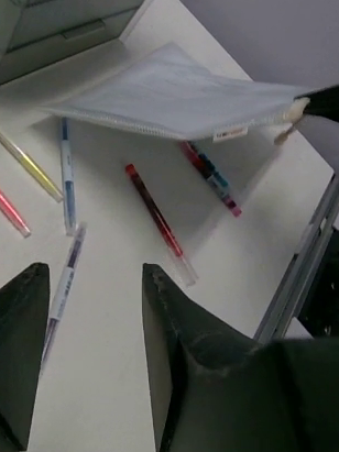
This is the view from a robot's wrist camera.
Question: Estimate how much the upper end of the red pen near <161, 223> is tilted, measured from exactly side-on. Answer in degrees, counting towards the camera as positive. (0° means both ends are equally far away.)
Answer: -6

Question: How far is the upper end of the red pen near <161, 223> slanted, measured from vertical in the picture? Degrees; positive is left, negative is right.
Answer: 29

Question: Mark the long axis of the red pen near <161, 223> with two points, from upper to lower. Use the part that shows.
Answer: <128, 164> and <193, 283>

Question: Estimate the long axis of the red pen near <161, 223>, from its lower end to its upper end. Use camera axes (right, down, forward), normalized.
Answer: [-0.48, -0.87, 0.09]

